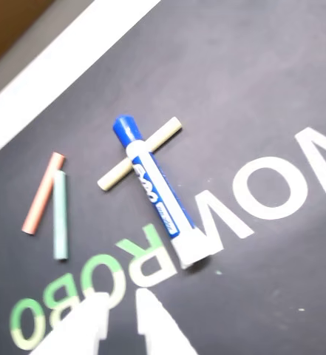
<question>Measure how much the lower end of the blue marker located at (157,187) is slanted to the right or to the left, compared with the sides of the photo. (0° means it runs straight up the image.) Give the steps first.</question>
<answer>Ends: lower (198,261); upper (119,117)
Result: right by 29°</answer>
